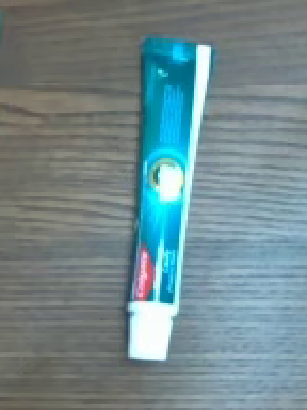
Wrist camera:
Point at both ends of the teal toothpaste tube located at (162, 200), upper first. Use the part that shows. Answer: (177, 40) and (147, 360)
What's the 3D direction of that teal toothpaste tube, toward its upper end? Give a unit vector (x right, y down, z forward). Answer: [0.09, -0.95, 0.30]
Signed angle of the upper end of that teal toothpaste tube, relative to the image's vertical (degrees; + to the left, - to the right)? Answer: -5
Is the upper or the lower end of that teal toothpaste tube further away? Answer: upper
